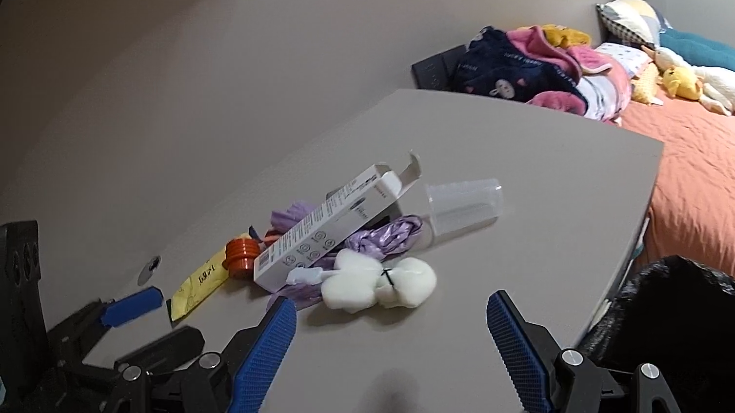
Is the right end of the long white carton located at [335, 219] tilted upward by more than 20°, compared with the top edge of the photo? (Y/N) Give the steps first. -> Ends: right [417, 157]; left [255, 282]
Result: Y
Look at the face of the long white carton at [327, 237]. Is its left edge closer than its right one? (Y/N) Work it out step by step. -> Normal (right, down, forward): (0.25, 0.54, -0.80)
Result: Y
